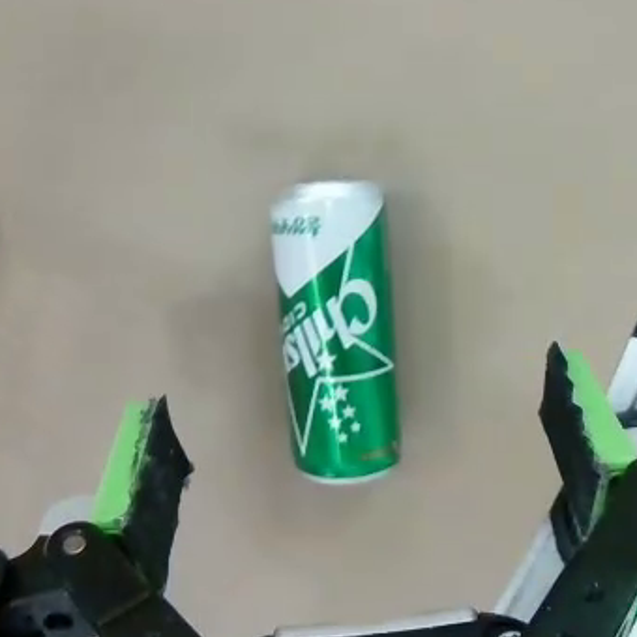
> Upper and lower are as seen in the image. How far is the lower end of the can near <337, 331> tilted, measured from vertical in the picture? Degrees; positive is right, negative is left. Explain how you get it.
Ends: lower <346, 482>; upper <327, 181>
Result: 4
